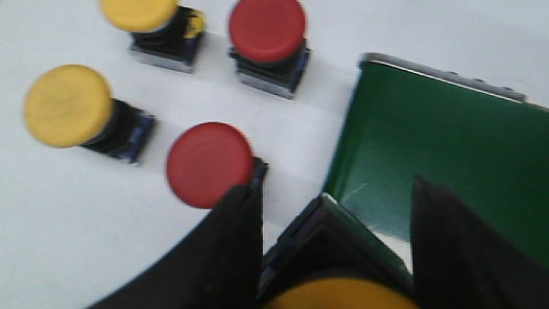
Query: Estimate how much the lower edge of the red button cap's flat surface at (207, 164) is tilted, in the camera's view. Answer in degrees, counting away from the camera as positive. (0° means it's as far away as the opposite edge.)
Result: -7
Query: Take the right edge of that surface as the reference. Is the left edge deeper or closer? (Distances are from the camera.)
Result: deeper
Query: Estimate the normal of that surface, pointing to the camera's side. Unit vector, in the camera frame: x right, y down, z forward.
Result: (-0.08, -0.13, -0.99)
